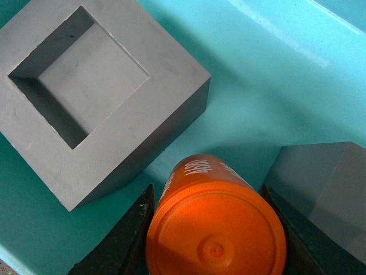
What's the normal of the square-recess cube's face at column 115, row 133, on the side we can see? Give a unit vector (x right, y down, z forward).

[-0.08, -0.08, -0.99]

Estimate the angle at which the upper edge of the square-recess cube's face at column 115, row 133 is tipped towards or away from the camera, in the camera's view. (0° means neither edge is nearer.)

6 degrees away from the camera

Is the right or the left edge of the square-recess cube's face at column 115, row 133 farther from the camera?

the left edge

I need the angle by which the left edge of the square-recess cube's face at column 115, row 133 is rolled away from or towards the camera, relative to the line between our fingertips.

5 degrees away from the camera

